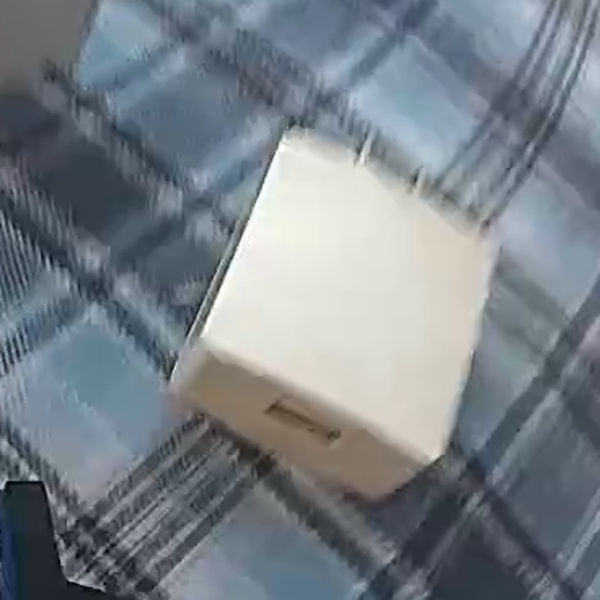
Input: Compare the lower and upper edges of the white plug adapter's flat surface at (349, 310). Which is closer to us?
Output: The lower edge.
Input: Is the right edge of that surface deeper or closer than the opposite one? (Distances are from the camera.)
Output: Deeper.
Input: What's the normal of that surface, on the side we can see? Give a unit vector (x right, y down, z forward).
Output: x=0.38, y=-0.45, z=-0.80
